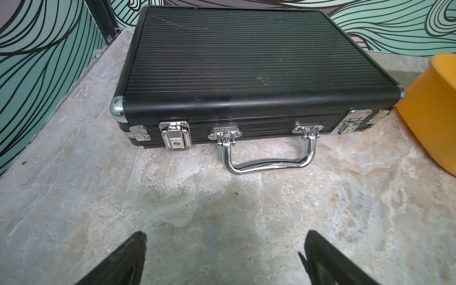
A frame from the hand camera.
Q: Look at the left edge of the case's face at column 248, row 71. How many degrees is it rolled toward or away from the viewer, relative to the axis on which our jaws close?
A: Toward the viewer by 5°.
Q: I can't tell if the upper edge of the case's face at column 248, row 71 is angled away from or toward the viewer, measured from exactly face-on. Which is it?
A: Away from the viewer.
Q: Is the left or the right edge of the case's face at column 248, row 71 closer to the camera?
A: The left edge.
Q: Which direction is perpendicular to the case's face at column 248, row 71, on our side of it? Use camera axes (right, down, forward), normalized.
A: (0.09, -0.55, -0.83)
